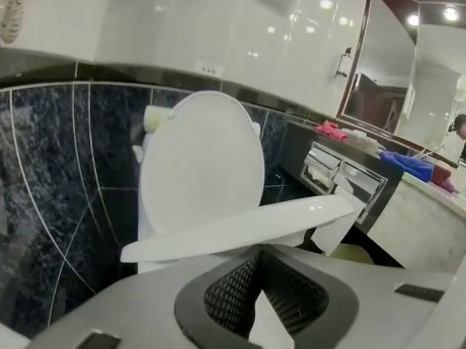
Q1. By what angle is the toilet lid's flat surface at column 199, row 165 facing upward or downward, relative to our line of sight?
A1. 11° down.

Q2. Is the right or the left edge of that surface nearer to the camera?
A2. Left.

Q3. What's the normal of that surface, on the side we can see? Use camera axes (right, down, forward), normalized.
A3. [0.34, 0.25, -0.91]

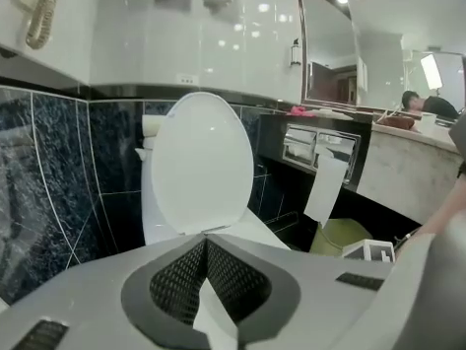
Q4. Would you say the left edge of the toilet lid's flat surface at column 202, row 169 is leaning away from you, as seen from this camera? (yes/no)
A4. No.

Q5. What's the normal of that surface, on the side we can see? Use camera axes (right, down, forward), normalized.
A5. [0.51, 0.12, -0.85]

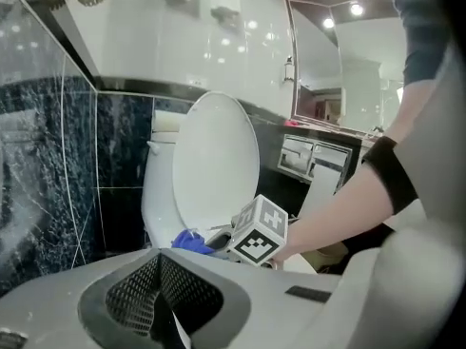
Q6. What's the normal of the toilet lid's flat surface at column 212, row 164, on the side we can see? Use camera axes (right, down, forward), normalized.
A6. [0.68, 0.08, -0.73]

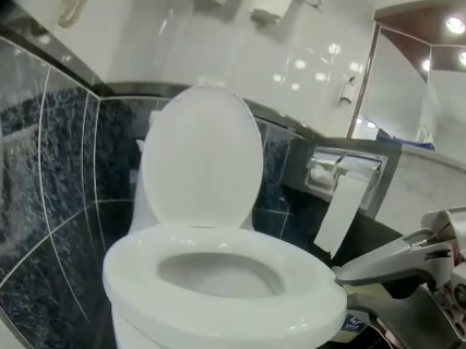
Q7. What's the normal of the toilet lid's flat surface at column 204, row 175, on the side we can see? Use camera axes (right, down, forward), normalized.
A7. [0.30, -0.17, -0.94]

